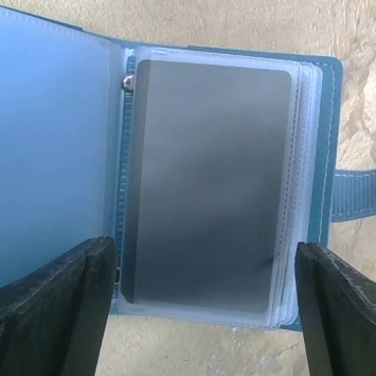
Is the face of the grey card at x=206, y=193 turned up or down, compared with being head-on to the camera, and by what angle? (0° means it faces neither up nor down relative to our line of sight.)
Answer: 7° down.
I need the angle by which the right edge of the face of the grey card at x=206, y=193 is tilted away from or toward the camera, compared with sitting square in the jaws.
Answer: 1° toward.
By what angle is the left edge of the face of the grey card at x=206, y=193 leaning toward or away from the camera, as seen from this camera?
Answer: 3° away.
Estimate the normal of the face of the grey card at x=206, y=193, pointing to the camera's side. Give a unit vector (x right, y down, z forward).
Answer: (-0.09, 0.11, -0.99)
